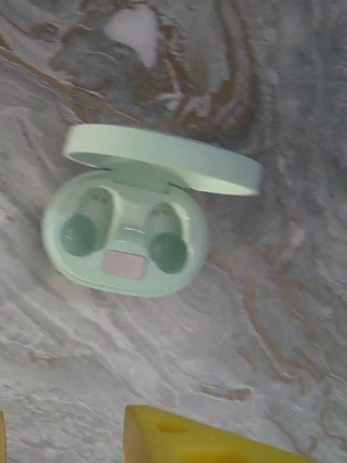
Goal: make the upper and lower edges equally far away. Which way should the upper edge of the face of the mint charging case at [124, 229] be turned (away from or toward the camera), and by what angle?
turn it away from the camera by 1 deg
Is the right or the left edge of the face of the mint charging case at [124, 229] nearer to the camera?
the left edge
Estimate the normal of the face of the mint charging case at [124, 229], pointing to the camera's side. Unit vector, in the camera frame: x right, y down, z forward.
x=0.40, y=0.02, z=-0.91
